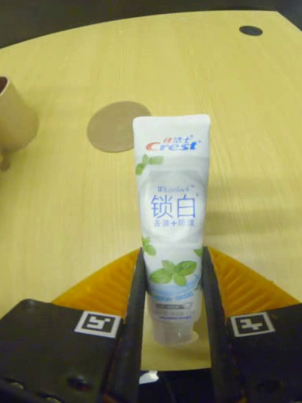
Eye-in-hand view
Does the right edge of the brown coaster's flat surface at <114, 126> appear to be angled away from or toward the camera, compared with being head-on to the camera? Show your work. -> Normal (right, down, forward): [-0.14, -0.34, -0.93]
Result: Toward
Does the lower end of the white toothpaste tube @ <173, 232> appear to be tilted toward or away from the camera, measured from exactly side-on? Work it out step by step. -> Ends: lower <178, 345>; upper <169, 115>
Axis, upper to lower (right, down, forward): [0.04, 0.95, 0.31]
Result: Away
